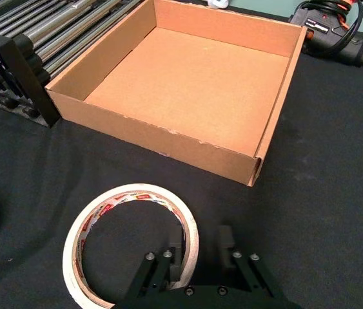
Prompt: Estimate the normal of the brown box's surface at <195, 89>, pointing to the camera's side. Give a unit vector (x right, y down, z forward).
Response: [-0.05, -0.58, -0.81]

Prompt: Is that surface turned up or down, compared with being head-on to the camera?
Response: Up

